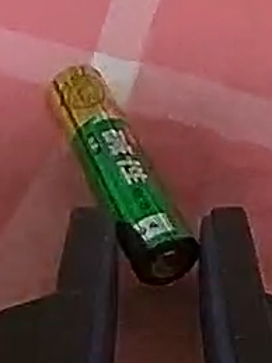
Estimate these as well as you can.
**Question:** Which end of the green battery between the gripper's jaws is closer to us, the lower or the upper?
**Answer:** Lower

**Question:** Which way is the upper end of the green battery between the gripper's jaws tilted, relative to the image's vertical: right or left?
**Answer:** Left

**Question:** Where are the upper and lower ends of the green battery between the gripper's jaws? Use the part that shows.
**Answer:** (63, 72) and (179, 278)

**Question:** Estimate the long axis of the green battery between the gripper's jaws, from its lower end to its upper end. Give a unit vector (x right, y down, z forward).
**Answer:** (-0.41, -0.73, 0.54)

